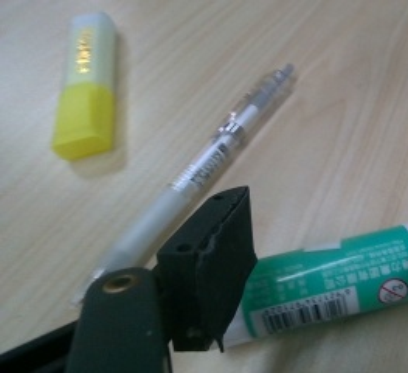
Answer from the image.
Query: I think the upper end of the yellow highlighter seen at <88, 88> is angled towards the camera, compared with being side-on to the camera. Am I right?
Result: No.
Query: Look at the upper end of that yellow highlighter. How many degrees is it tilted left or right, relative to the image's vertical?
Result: 4° right.
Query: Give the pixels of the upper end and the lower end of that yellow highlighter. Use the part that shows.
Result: <94, 10> and <83, 160>
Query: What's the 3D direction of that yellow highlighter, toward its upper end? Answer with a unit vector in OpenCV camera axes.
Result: (-0.13, -0.79, 0.60)
